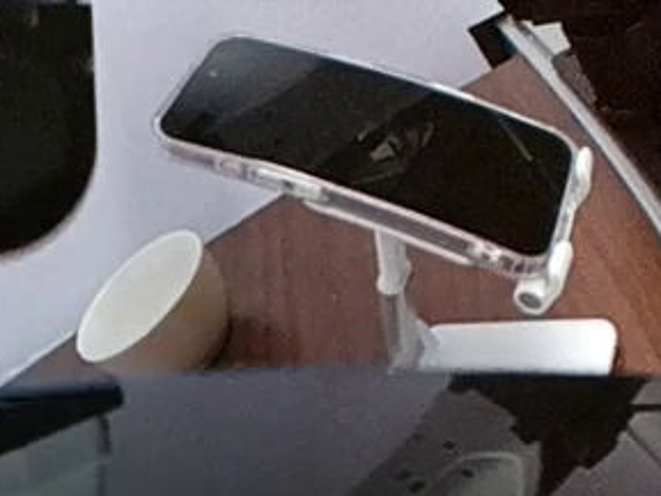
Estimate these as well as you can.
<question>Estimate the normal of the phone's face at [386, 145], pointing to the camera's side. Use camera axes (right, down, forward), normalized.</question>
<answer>x=0.06, y=-0.63, z=-0.77</answer>
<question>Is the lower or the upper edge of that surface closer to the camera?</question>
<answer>The lower edge</answer>
